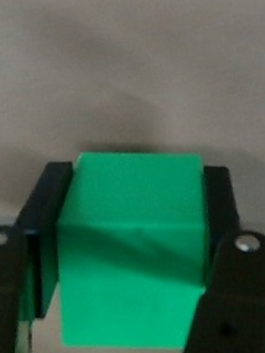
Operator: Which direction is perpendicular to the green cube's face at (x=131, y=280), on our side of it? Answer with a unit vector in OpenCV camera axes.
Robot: [-0.12, 0.45, -0.88]
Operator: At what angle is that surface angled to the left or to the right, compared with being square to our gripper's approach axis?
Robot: To the left by 3°.
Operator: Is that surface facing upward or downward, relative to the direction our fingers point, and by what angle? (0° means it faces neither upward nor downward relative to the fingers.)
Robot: Downward by 5°.
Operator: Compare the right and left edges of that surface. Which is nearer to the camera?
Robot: The right edge.
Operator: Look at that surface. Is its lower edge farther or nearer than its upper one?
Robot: Farther.
